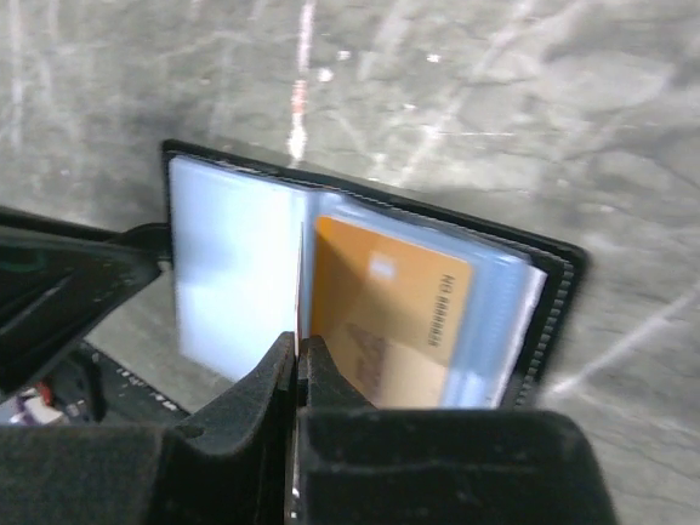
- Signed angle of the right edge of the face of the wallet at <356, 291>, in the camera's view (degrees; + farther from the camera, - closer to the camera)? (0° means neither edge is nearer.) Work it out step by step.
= Normal (right, down, forward): [-0.48, 0.31, -0.82]
Result: -30
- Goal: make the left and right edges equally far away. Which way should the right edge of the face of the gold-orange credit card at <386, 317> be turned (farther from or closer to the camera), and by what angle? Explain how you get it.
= Normal (right, down, forward): [-0.46, 0.32, -0.83]
Result: turn it farther from the camera by 26 degrees
